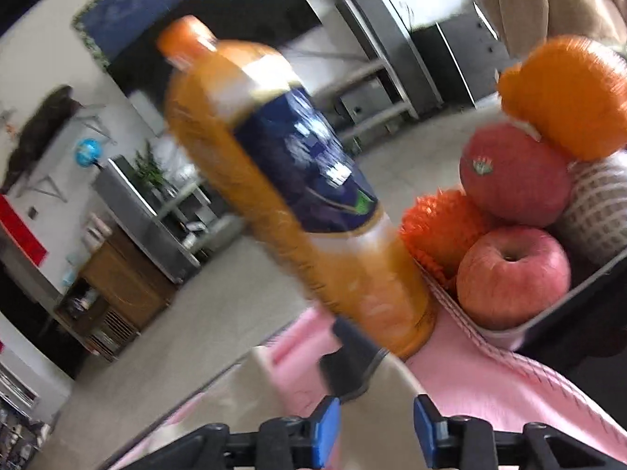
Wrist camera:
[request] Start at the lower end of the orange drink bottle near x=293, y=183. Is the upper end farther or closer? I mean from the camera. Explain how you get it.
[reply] Ends: upper x=172, y=23; lower x=416, y=352
Axis, lower to upper (right, down, forward): x=-0.58, y=-0.76, z=-0.30
Result: Closer.
